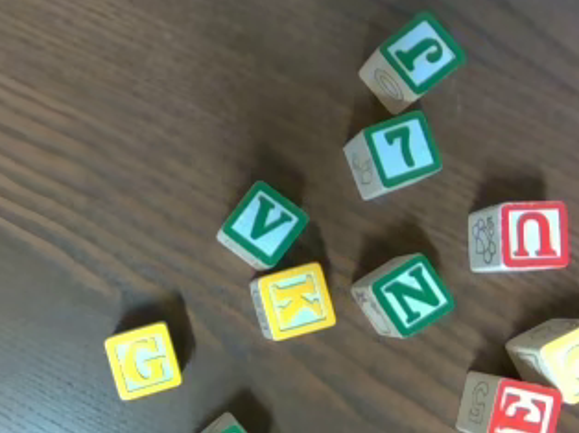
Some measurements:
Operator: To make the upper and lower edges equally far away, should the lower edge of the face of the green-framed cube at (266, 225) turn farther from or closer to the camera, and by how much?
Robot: Turn it 8 deg farther from the camera
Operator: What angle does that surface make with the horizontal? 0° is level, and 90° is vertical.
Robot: 0 deg
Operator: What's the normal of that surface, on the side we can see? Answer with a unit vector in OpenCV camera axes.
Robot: [0.19, -0.15, -0.97]
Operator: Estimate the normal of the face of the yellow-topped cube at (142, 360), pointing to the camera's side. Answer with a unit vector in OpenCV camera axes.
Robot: [0.19, -0.14, -0.97]
